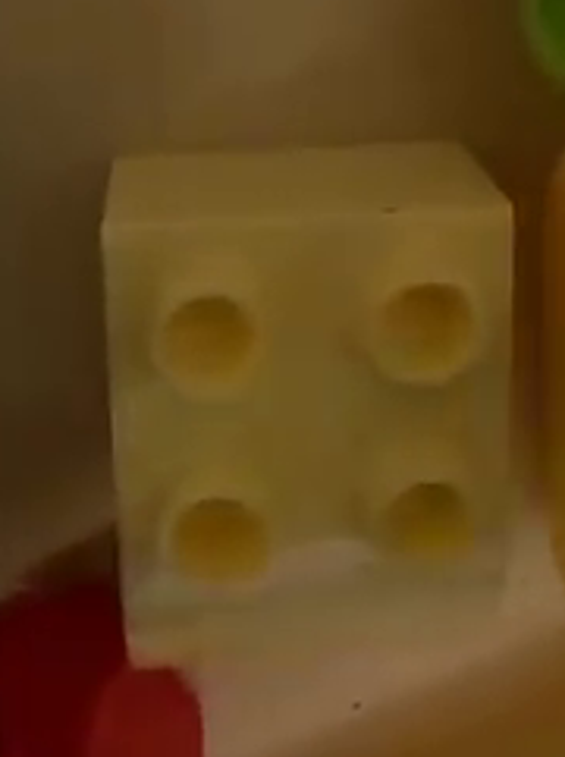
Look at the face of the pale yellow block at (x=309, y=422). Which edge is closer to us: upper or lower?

upper

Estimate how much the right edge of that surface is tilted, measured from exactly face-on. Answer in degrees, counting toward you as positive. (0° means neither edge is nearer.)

-6

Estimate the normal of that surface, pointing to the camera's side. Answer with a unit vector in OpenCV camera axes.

x=0.07, y=0.39, z=-0.92

